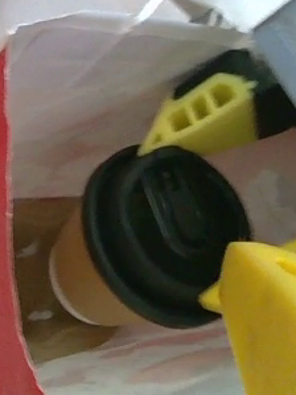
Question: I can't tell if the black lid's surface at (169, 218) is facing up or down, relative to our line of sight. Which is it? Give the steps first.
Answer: Normal (right, down, forward): (0.47, -0.30, -0.83)
Result: up

